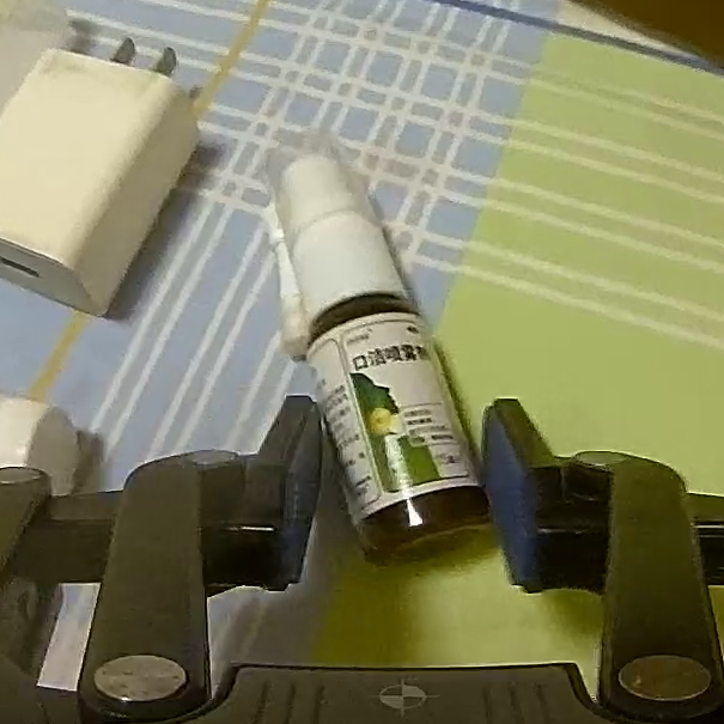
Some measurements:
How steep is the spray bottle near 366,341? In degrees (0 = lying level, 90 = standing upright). 9 degrees.
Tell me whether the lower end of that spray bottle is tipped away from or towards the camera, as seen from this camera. Towards the camera.
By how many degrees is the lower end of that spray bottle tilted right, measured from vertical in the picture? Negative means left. 20
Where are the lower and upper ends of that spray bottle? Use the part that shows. 439,541 and 295,139
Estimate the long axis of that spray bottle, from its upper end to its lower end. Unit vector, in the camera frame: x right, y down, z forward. x=0.28, y=0.82, z=-0.50
